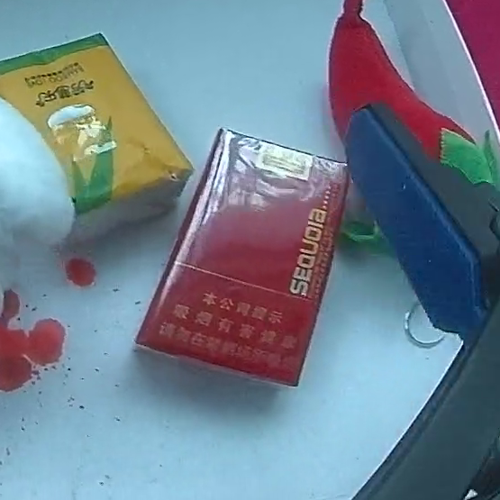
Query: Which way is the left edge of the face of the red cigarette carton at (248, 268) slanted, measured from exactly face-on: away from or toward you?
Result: Toward.
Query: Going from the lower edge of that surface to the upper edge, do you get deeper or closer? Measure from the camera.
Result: Deeper.
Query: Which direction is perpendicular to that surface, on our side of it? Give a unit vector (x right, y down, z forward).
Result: x=0.21, y=-0.33, z=-0.92
